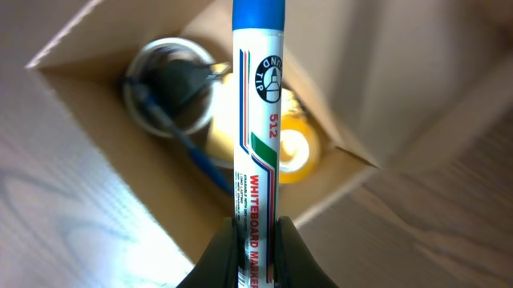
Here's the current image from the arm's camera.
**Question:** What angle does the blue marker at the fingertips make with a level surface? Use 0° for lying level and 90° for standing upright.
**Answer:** 9 degrees

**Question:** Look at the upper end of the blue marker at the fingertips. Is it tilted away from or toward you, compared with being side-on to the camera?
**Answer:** toward me

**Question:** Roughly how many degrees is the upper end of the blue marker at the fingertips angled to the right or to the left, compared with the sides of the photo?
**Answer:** 0 degrees

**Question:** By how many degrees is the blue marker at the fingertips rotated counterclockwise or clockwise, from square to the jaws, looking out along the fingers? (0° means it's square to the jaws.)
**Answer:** 0 degrees

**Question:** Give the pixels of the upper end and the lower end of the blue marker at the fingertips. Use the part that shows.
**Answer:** (257,0) and (256,287)

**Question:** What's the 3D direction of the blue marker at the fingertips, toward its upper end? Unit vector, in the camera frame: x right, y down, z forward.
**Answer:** x=0.00, y=-0.96, z=-0.27

